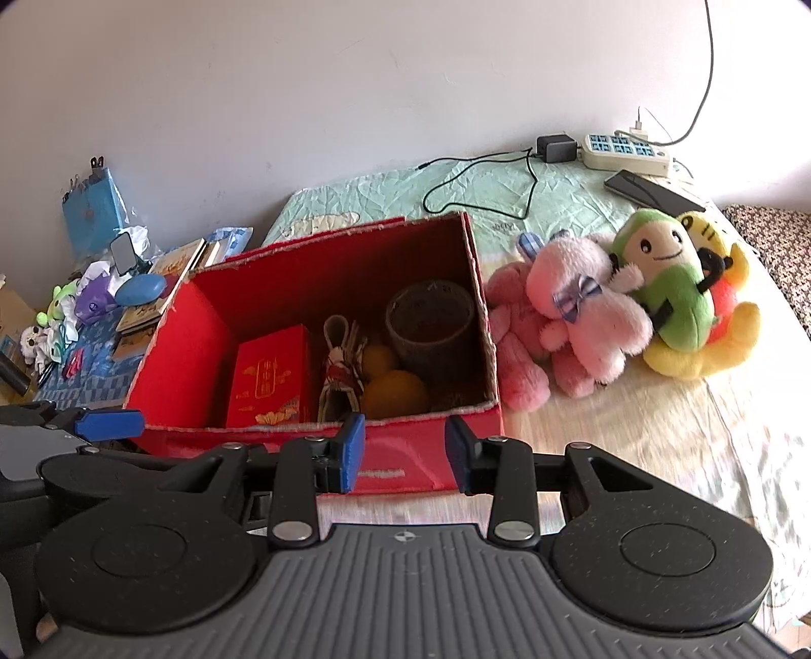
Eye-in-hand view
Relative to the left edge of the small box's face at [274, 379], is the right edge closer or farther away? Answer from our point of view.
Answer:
Closer
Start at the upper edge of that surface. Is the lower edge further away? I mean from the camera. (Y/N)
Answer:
N
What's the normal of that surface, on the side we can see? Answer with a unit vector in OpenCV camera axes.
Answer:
x=-0.25, y=-0.61, z=-0.75
